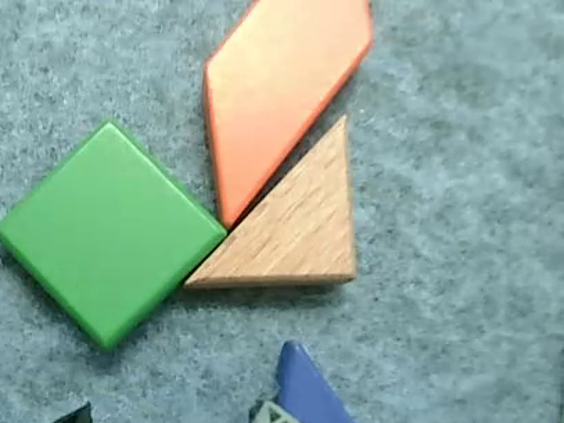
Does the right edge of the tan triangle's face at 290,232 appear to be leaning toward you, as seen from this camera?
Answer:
No
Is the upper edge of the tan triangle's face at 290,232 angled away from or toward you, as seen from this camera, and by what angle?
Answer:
Away by 15 degrees
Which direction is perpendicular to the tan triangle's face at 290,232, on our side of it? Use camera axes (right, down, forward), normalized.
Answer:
[0.21, -0.29, -0.93]
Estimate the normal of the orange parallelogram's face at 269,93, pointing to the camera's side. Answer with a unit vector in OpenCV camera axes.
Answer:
[0.18, -0.24, -0.95]
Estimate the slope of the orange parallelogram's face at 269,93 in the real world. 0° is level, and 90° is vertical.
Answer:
2 degrees
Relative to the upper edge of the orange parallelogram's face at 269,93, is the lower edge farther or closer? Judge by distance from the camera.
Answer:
Closer
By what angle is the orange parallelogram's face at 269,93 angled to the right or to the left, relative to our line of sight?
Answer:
Right by 9 degrees
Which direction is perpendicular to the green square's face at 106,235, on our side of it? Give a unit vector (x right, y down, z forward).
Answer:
[0.20, -0.28, -0.94]
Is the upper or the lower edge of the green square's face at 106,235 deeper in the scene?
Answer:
Upper
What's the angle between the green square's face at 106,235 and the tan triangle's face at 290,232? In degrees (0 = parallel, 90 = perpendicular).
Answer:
1 degree
